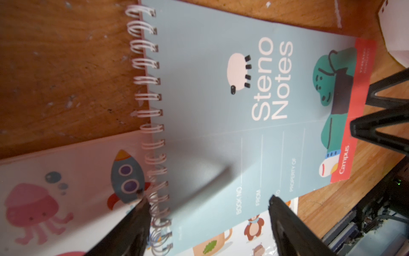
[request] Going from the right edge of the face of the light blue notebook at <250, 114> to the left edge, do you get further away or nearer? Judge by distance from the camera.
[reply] nearer
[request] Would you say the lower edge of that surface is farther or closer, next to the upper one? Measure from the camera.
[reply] farther
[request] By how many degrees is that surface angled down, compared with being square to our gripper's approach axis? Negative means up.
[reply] -16
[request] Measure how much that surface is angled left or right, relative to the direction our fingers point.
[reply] 21° right
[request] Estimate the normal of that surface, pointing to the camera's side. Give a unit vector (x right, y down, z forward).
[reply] [0.34, 0.20, -0.92]
